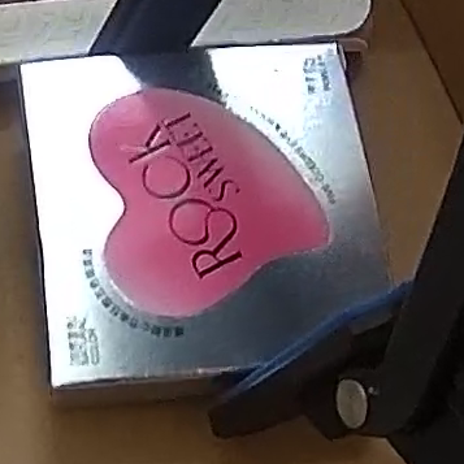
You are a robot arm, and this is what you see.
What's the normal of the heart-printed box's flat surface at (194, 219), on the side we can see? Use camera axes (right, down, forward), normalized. [0.17, -0.38, -0.91]
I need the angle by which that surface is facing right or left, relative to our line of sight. right by 8 deg
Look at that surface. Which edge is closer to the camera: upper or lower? lower
